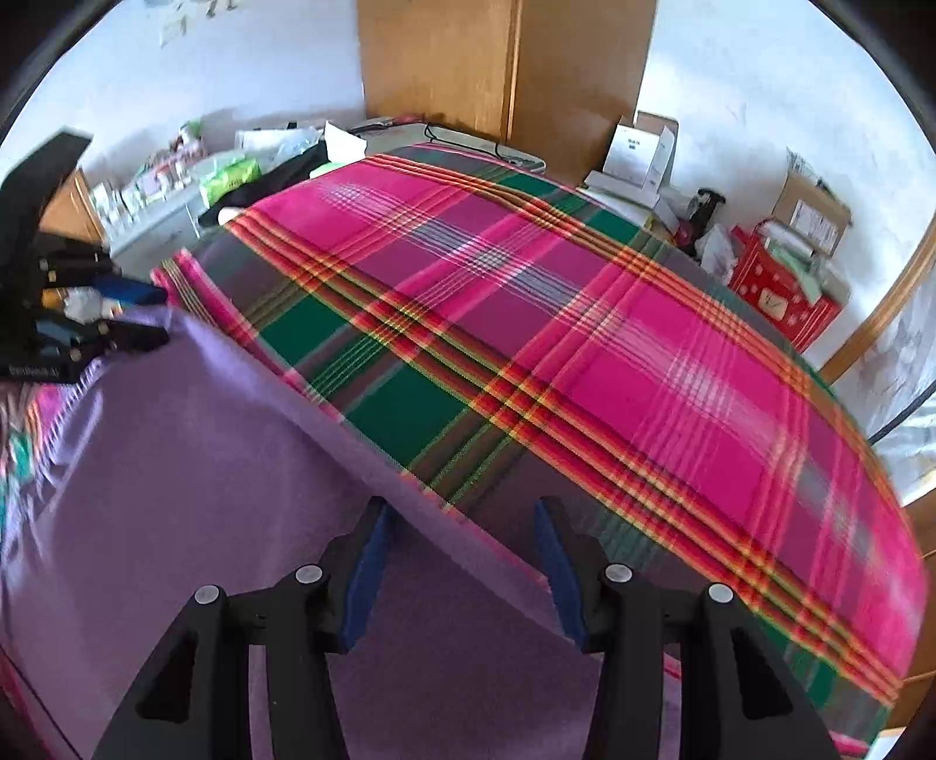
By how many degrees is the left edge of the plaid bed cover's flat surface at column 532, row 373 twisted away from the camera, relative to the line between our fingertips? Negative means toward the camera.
-1
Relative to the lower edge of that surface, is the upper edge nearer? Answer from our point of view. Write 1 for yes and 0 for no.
0
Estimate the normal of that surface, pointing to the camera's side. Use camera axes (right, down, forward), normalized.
x=0.03, y=-0.55, z=-0.84
